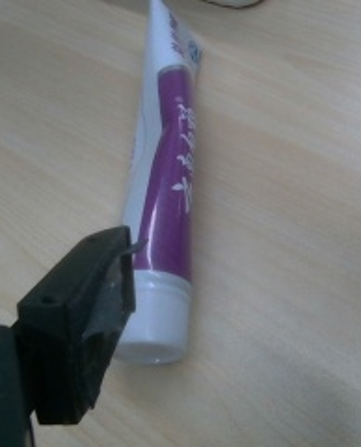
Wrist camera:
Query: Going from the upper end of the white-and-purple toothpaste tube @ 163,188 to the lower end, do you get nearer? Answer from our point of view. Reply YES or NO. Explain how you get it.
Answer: Ends: lower 158,363; upper 169,2
Axis, upper to lower (right, down, forward): (0.00, 0.85, -0.52)
Result: YES
